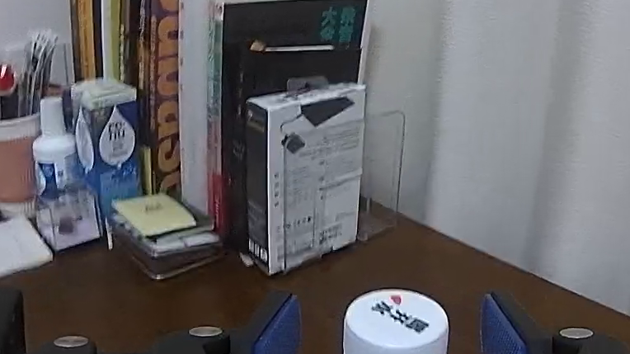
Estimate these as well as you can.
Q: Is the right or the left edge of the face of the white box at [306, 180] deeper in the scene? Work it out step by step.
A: Normal (right, down, forward): x=0.62, y=0.31, z=-0.72
Result: The right edge.
